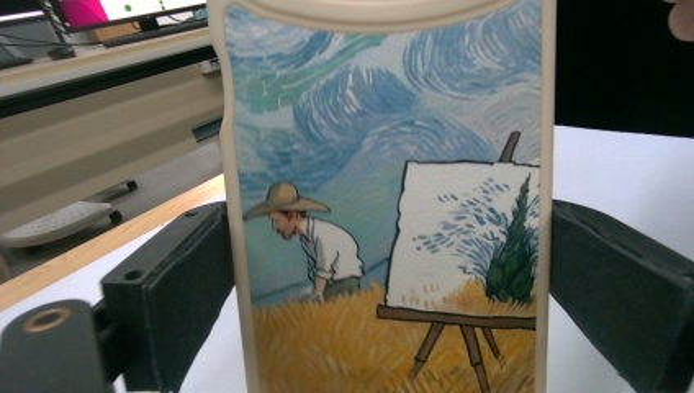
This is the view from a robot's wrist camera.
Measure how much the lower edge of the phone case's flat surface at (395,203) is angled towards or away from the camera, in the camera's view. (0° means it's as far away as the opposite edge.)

3° away from the camera.

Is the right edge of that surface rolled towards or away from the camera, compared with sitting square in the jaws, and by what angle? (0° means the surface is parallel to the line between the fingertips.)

1° towards the camera.

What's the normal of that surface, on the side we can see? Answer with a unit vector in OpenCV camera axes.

(-0.02, 0.04, -1.00)

